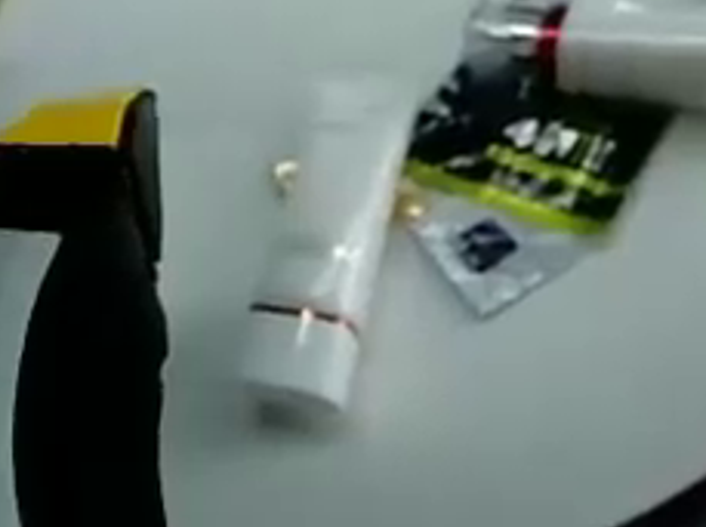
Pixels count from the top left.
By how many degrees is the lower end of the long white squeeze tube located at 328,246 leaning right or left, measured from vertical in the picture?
14° left

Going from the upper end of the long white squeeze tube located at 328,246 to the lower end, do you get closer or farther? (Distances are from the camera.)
Closer

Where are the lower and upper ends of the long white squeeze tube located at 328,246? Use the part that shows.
288,411 and 373,76

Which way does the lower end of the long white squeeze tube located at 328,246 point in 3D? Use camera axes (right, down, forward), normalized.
x=-0.19, y=0.83, z=-0.53

